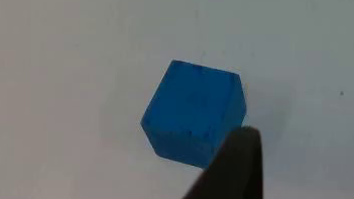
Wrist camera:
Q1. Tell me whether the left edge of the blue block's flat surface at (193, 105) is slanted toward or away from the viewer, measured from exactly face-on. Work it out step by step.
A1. Normal (right, down, forward): (-0.21, -0.49, -0.85)
Result: away

